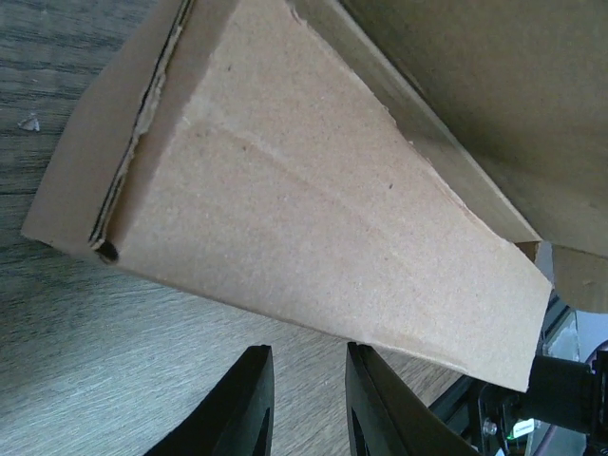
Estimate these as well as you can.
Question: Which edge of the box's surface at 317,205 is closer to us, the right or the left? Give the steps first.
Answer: Normal (right, down, forward): (0.64, 0.09, -0.77)
Result: left

